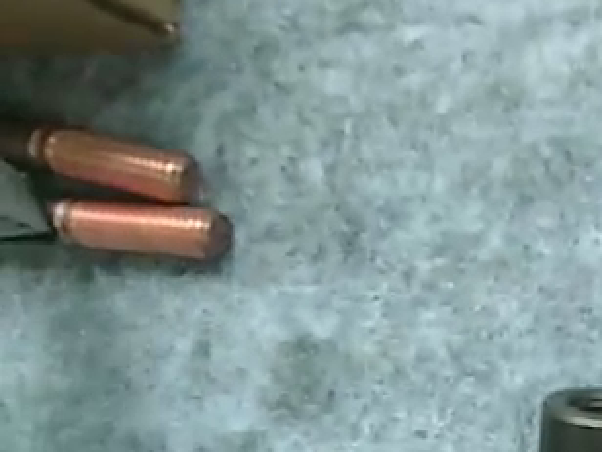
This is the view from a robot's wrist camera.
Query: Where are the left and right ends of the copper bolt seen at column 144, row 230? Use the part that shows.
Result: column 50, row 222 and column 231, row 239
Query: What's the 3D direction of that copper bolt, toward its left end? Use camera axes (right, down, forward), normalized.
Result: [-0.88, -0.06, 0.48]
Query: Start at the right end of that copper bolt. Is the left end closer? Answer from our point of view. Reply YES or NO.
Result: NO
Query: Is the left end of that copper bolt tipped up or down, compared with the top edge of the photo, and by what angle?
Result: Up by 5°.
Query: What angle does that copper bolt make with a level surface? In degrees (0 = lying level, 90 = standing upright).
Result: 6°.
